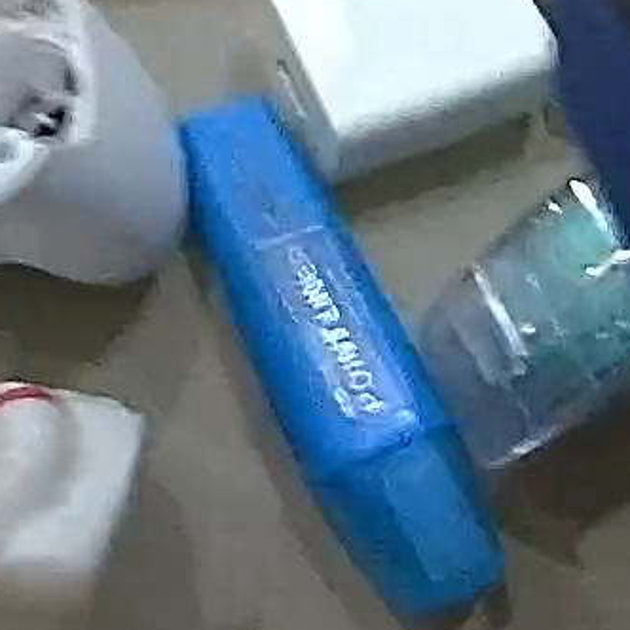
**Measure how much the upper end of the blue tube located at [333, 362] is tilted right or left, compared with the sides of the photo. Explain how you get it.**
Ends: upper [212, 107]; lower [459, 610]
Result: left by 26 degrees

